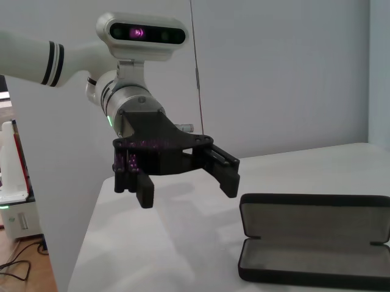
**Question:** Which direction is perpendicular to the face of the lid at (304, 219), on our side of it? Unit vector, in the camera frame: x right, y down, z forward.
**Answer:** [-0.28, 0.58, -0.77]

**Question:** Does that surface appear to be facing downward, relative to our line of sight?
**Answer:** yes

